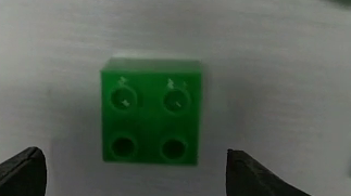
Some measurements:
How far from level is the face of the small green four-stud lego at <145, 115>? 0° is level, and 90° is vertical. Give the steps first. Normal (right, down, forward): x=0.00, y=0.28, z=-0.96
Up: x=-0.03, y=0.29, z=-0.96
Result: 2°.
